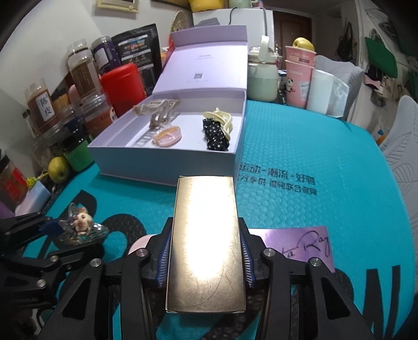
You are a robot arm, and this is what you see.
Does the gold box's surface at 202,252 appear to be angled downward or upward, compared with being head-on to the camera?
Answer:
Up
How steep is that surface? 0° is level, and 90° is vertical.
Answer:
3°
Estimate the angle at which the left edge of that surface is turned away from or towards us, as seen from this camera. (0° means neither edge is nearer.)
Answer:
4° away
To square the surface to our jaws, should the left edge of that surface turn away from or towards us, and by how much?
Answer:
Turn it 3° towards us
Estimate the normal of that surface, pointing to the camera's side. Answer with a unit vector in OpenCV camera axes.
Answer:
[-0.04, -0.71, -0.70]
